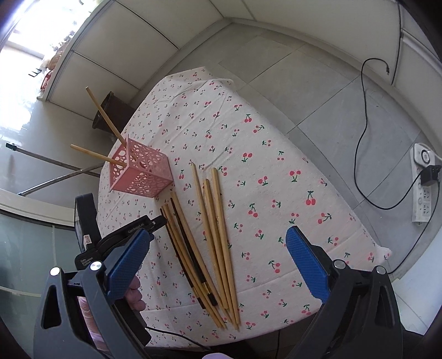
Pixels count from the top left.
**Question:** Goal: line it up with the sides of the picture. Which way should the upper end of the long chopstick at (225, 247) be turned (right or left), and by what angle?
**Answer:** Turn it right by 9°.

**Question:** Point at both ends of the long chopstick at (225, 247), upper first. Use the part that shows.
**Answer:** (213, 167) and (238, 324)

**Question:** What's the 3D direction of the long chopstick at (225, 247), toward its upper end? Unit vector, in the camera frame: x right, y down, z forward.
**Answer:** x=-0.16, y=-0.92, z=0.35

